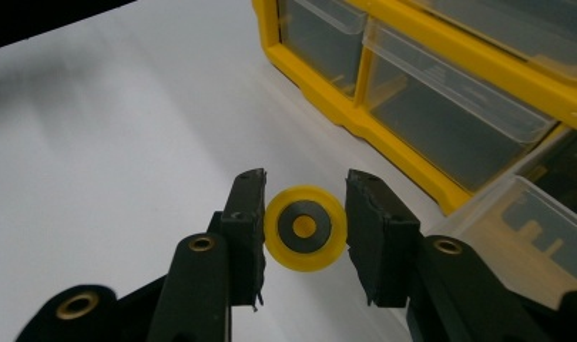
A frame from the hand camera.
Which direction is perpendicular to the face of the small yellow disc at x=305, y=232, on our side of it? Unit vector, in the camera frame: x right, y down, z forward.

[0.10, -0.14, -0.99]

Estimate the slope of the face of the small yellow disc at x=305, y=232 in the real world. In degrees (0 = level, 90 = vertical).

27 deg

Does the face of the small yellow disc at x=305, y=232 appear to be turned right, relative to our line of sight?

yep

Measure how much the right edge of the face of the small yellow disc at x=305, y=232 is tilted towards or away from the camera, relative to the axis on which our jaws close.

away from the camera by 3 deg

